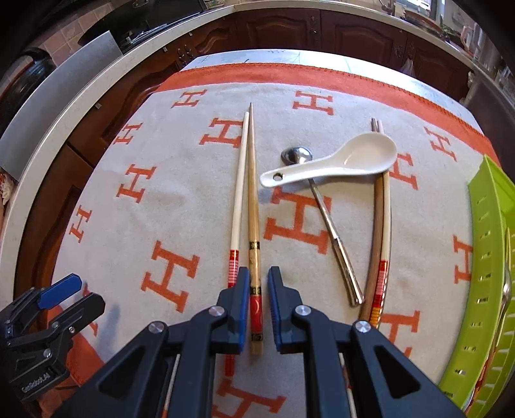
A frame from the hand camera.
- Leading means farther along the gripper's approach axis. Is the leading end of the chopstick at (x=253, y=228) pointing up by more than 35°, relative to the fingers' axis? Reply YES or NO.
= YES
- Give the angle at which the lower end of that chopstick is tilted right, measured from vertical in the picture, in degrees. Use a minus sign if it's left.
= 2
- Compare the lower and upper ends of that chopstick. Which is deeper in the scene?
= The upper end
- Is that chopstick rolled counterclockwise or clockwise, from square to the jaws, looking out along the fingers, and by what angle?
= Counterclockwise by 3°
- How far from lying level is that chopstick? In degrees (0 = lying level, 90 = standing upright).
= 1°
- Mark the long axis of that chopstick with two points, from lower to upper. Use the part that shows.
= (x=258, y=354) and (x=250, y=102)
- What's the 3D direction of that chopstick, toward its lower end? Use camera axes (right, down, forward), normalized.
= x=0.03, y=0.89, z=-0.46
